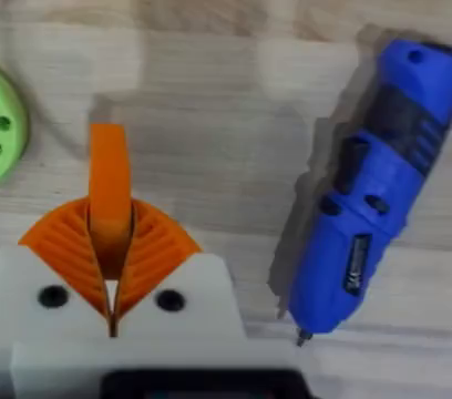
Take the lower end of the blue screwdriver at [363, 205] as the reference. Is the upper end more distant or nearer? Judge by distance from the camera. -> Nearer
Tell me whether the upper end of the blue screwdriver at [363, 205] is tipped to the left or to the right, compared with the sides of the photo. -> To the right
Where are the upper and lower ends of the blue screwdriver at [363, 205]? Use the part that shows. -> [436, 43] and [300, 346]
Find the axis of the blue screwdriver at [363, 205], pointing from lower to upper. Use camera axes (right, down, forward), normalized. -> [0.23, -0.88, -0.42]
